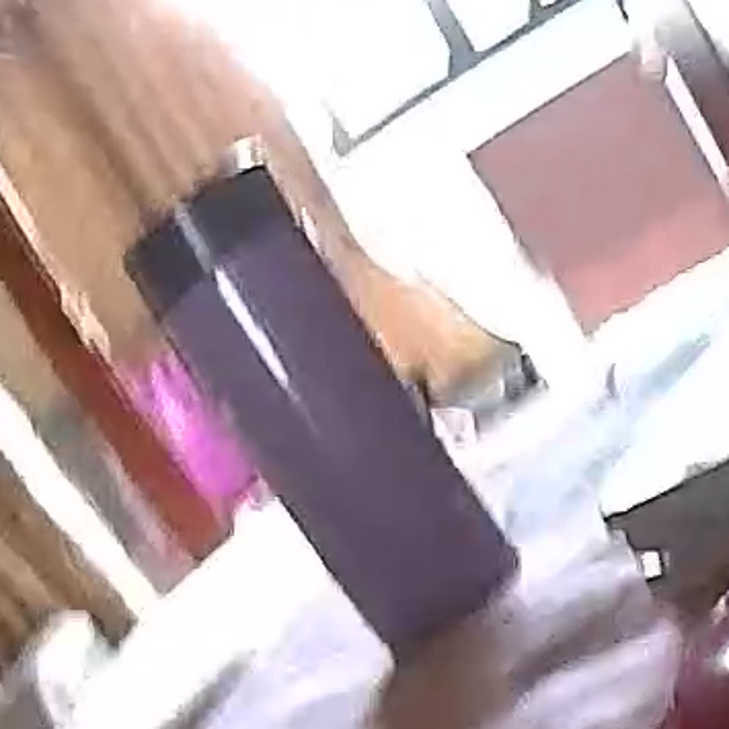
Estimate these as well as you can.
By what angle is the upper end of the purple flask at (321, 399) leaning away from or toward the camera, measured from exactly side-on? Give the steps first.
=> Ends: upper (203, 172); lower (456, 623)
Axis, lower to upper (right, down, forward): (-0.53, -0.85, 0.01)
Result: away from the camera by 1°
